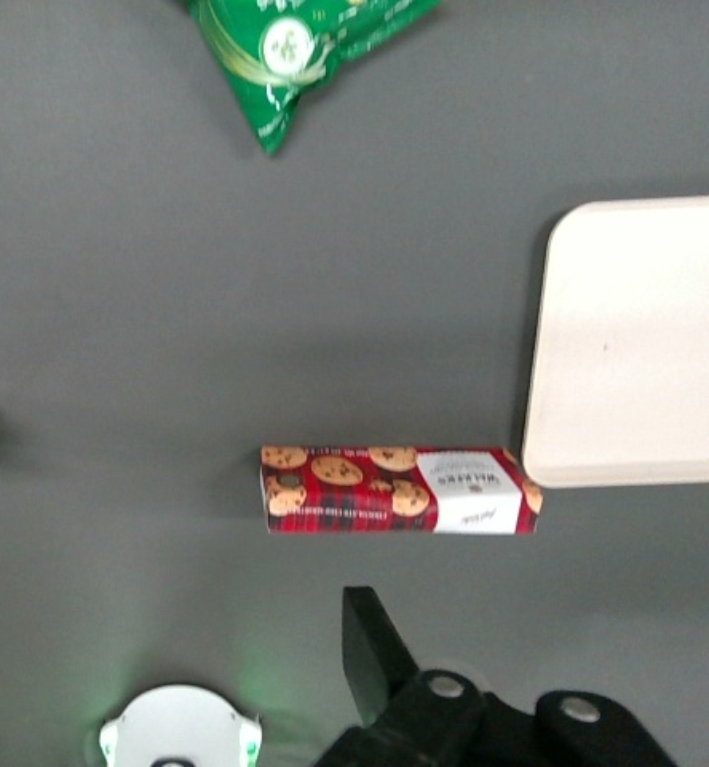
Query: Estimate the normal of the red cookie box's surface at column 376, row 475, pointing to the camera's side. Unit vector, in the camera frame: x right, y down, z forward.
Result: x=0.11, y=-0.90, z=-0.43
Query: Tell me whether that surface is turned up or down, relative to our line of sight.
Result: up
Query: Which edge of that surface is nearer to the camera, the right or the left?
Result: left
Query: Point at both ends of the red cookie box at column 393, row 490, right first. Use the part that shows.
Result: column 541, row 493 and column 260, row 488
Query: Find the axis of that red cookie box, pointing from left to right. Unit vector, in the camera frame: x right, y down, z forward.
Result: x=0.98, y=0.02, z=0.22
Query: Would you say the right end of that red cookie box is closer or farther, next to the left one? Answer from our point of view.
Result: farther
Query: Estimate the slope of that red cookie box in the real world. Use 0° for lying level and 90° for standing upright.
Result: 1 degree
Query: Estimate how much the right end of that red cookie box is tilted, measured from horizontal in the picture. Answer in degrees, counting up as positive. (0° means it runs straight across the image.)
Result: -1
